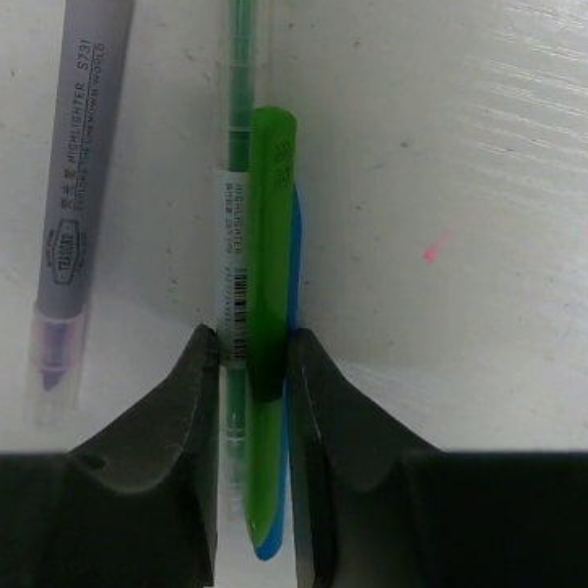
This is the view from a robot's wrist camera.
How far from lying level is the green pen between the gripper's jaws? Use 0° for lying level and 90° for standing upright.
6°.
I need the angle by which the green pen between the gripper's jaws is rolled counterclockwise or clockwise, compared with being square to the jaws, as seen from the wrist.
3° clockwise.
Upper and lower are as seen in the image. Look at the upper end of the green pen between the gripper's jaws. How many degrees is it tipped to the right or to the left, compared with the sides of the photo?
2° to the right.
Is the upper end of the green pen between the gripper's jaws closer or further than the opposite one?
Closer.
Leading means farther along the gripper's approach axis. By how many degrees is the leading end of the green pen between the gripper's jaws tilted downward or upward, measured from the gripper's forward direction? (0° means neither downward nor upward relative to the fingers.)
64° upward.
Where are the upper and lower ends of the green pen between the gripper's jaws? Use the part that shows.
(275, 107) and (258, 546)
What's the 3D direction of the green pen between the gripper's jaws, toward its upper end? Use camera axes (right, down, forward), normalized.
x=0.05, y=-0.90, z=-0.44
